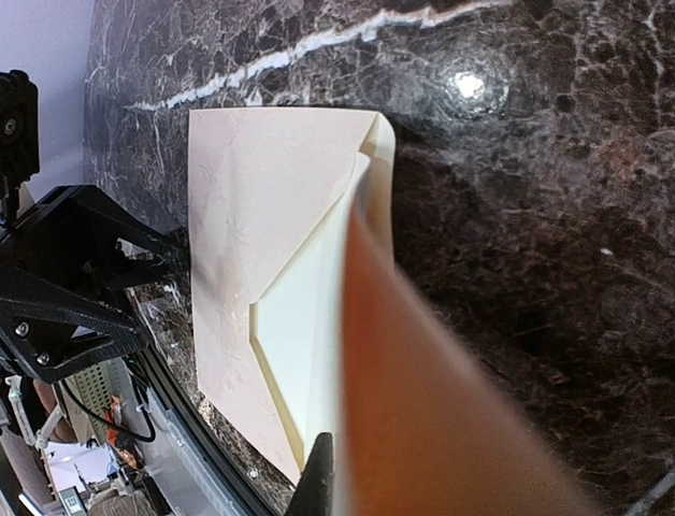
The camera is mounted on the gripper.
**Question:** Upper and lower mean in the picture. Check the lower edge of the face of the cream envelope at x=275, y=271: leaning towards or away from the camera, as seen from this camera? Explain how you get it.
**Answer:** Normal (right, down, forward): x=-0.70, y=0.18, z=-0.69
Result: away

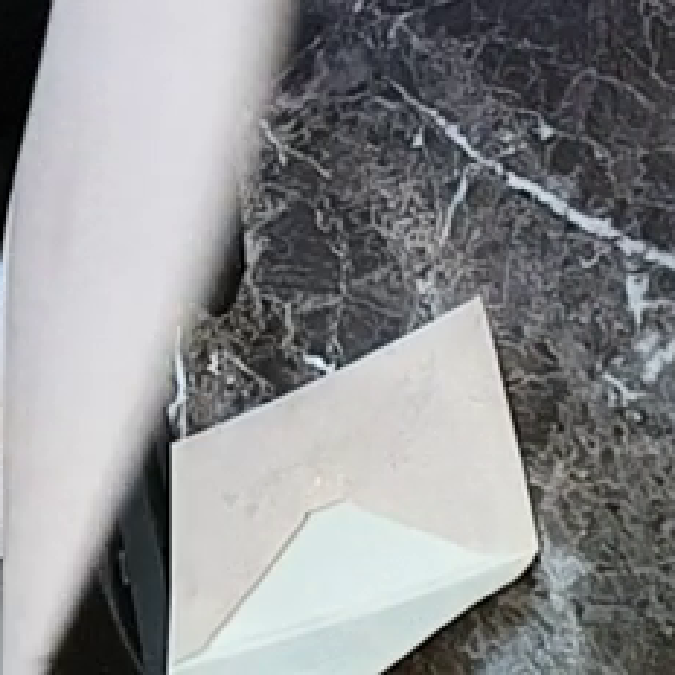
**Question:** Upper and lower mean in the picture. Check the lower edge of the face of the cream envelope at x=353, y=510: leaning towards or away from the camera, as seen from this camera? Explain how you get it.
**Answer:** Normal (right, down, forward): x=-0.56, y=-0.44, z=-0.70
Result: towards

